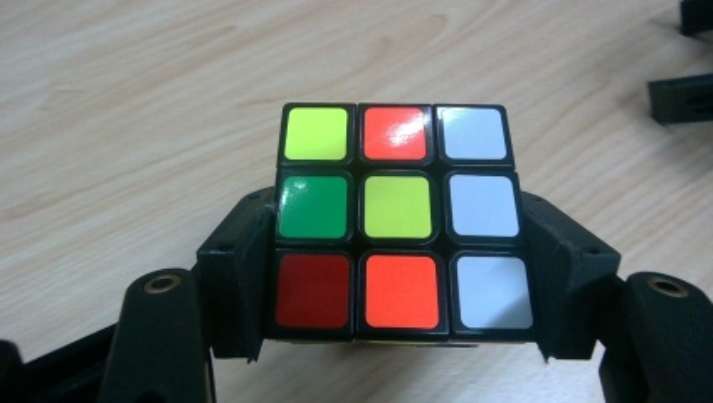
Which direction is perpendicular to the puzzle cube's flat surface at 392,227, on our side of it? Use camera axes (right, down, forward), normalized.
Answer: (-0.02, -0.37, -0.93)
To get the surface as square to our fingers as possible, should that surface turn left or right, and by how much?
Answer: Turn it 2° right
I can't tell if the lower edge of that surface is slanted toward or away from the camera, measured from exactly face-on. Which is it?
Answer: Toward
